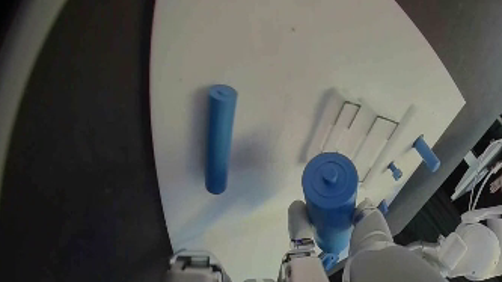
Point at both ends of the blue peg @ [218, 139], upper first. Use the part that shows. [224, 85] and [216, 193]
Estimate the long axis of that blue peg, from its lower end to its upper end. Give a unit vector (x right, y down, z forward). x=0.17, y=-0.83, z=-0.52
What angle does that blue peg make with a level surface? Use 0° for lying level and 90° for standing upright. 2°
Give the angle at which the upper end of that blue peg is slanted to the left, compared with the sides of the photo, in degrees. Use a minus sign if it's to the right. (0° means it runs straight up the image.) -4
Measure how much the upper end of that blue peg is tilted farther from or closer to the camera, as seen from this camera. 34° closer
